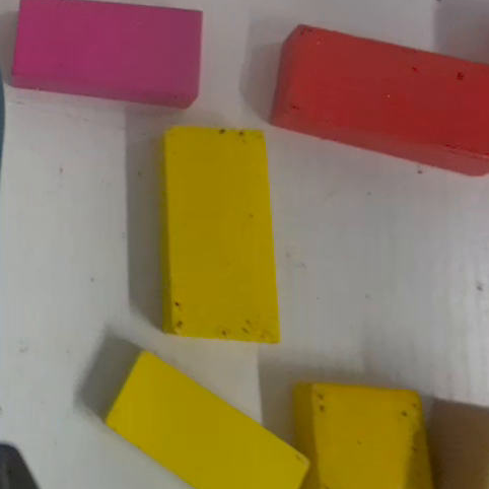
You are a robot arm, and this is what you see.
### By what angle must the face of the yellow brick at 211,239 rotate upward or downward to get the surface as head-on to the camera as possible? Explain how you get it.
Normal (right, down, forward): x=0.29, y=-0.11, z=-0.95
Result: Turn it 6° down

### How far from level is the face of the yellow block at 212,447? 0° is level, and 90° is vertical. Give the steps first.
Normal (right, down, forward): x=0.26, y=-0.06, z=-0.96
Up: x=0.28, y=-0.11, z=-0.95
Result: 3°

